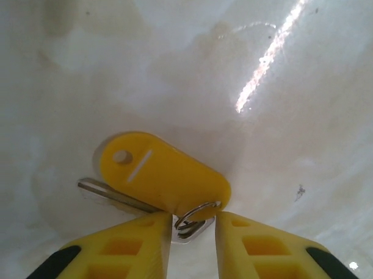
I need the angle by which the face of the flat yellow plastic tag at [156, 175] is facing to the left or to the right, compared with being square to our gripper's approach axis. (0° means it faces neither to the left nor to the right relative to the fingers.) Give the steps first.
Normal (right, down, forward): (0.12, 0.52, -0.85)
Fingers: (0.03, -0.46, 0.89)
Result: Right by 8°.
